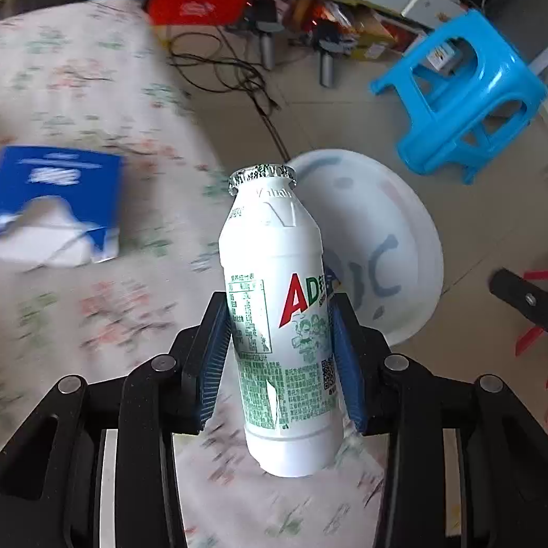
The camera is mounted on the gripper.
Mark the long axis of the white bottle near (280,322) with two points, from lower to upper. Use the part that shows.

(299,477) and (263,165)

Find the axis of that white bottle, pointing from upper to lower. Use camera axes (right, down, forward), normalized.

(0.11, 0.99, -0.01)

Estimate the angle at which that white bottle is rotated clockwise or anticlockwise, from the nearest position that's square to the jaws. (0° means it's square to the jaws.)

anticlockwise by 7 degrees

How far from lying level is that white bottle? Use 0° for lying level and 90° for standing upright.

13 degrees

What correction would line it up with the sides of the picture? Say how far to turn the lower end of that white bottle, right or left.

turn it left by 7 degrees

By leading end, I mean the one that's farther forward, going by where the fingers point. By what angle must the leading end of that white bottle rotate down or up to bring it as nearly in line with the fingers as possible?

turn it down by 65 degrees

